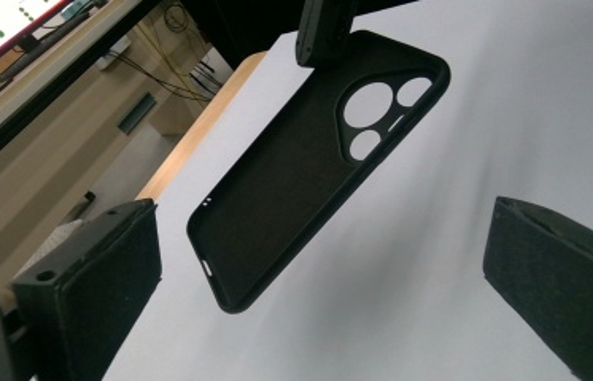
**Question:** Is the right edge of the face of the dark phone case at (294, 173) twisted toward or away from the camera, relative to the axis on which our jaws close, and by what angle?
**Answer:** 34° toward

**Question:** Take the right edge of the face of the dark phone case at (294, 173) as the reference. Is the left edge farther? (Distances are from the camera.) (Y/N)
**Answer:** Y

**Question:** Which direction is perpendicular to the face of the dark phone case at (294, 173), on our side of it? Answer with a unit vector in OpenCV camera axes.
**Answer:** [-0.54, -0.40, -0.74]

